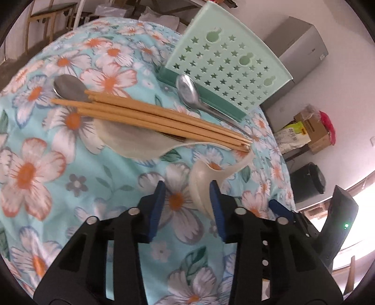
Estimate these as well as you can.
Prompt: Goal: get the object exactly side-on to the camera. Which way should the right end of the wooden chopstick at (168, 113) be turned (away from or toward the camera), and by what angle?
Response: Turn it 31° toward the camera

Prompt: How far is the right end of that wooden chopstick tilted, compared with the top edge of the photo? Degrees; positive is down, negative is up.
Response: 16

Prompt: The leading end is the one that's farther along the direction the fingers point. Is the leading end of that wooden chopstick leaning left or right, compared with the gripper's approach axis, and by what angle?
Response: 62° right

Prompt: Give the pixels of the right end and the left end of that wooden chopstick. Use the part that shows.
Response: (252, 141) and (84, 94)

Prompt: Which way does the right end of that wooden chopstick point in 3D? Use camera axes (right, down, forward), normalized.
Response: x=0.84, y=0.14, z=0.52

